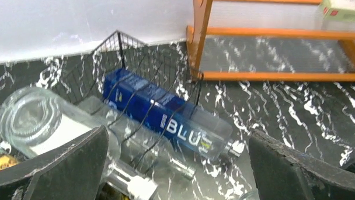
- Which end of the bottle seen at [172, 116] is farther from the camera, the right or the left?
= left
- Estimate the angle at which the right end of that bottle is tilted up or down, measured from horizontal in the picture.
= down by 30 deg
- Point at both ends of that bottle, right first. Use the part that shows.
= [240, 154] and [105, 77]
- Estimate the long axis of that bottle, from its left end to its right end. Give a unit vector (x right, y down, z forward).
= (0.84, 0.47, -0.26)
